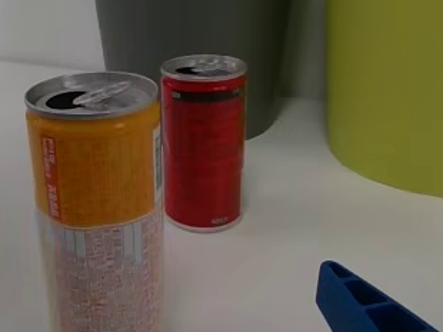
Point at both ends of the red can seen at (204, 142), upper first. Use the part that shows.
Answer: (204, 54) and (204, 231)
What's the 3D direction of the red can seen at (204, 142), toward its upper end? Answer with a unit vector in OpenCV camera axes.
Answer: (0.02, -0.90, -0.44)
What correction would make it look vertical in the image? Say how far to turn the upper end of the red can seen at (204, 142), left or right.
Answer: 0°.
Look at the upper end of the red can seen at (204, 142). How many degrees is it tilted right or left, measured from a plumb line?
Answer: 0°.
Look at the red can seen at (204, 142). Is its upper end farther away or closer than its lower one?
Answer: Closer.
